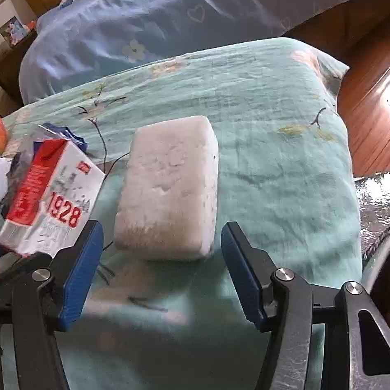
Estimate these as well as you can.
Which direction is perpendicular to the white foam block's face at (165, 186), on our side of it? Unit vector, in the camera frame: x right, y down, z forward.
[-0.28, -0.43, -0.86]

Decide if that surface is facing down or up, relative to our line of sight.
up

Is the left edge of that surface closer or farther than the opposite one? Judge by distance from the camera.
farther

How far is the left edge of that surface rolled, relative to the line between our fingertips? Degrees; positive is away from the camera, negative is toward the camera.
23

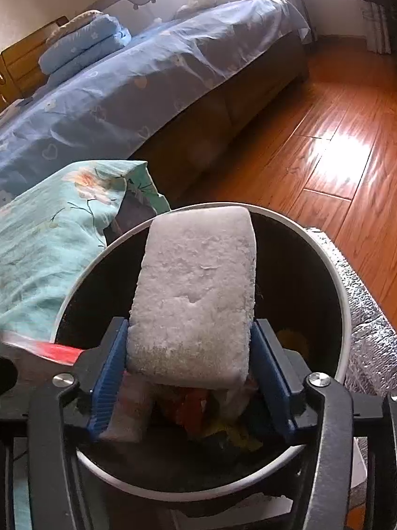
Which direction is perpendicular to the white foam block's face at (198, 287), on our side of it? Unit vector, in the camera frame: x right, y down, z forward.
[-0.21, -0.49, -0.85]

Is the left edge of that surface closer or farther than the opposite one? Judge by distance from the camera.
farther

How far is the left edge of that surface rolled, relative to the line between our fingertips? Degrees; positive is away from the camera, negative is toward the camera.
15

